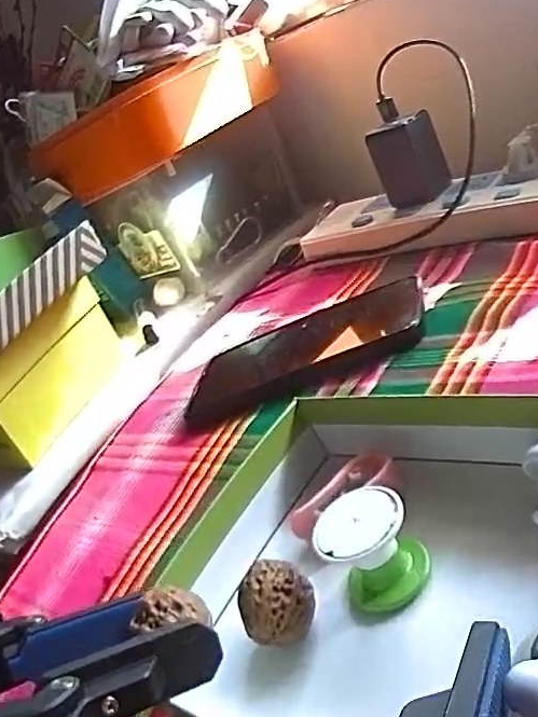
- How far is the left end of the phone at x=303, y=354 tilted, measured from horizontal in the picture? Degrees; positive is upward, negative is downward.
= -22
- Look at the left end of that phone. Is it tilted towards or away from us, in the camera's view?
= Away
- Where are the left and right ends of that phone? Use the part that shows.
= x=181, y=407 and x=428, y=306
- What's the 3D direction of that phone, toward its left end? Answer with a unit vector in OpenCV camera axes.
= (-0.87, 0.35, 0.36)
